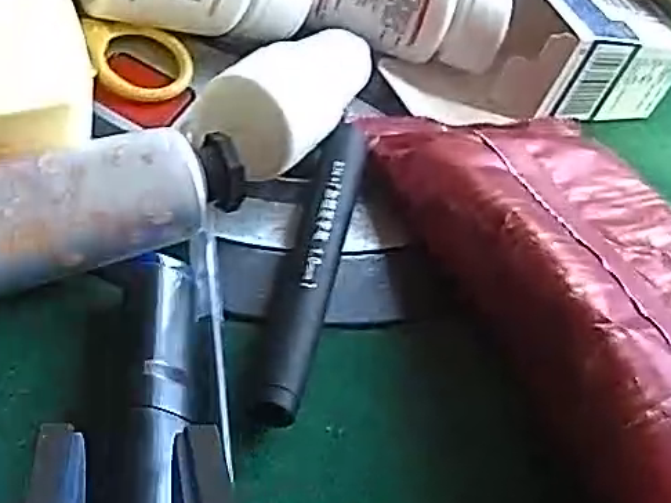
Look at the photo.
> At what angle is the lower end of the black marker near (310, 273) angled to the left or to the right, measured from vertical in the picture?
left by 16 degrees
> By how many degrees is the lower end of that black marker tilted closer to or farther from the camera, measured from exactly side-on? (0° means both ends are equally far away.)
closer by 38 degrees
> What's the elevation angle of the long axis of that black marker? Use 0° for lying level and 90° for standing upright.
4 degrees
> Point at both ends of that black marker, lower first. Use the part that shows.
(264, 424) and (352, 121)
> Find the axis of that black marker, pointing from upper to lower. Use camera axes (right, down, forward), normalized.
(-0.20, 0.75, -0.62)
